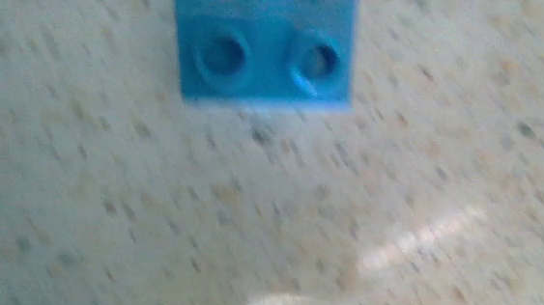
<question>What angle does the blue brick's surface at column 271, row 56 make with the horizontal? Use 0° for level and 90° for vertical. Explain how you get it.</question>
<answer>Normal (right, down, forward): (0.06, 0.27, -0.96)
Up: (0.10, 0.14, -0.98)
Result: 8°</answer>
